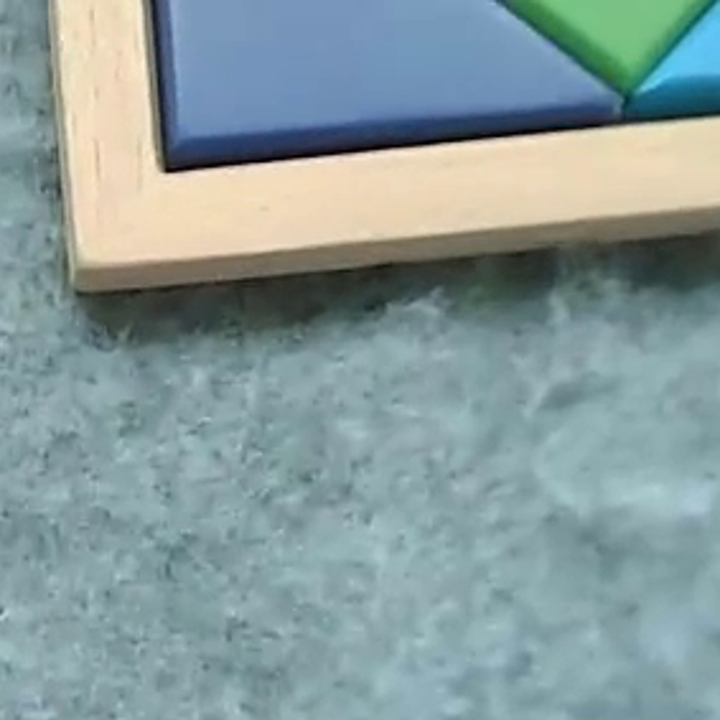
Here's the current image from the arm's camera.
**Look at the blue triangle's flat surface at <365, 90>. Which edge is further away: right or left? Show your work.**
Normal (right, down, forward): x=0.27, y=-0.21, z=-0.94
Result: right

